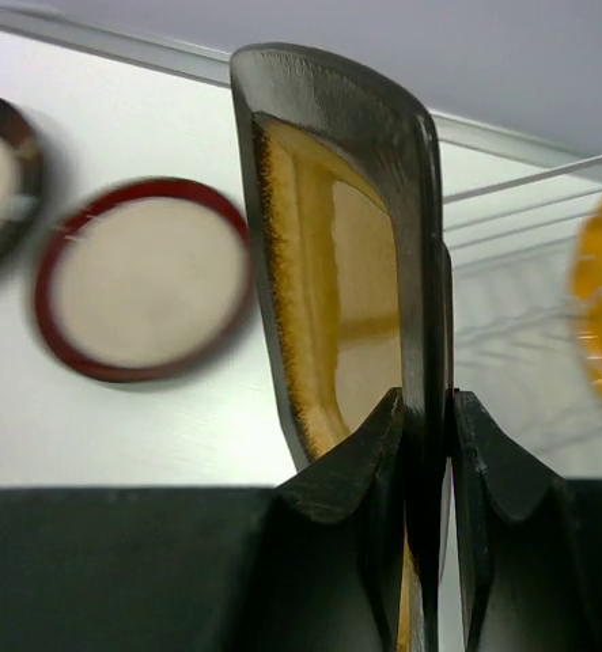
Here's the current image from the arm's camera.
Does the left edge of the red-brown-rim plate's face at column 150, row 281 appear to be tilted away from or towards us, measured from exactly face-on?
away
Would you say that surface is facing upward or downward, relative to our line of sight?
up
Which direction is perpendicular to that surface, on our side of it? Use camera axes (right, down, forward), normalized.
[-0.18, -0.34, -0.92]
